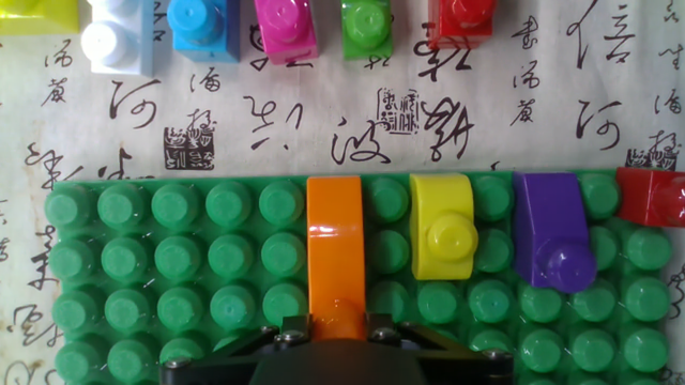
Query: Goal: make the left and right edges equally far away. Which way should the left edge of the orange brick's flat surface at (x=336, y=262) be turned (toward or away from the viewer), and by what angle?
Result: turn it 2° toward the viewer
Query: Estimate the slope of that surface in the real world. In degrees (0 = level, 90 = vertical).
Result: 11°
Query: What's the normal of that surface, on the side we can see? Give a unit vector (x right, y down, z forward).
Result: (-0.02, -0.12, -0.99)
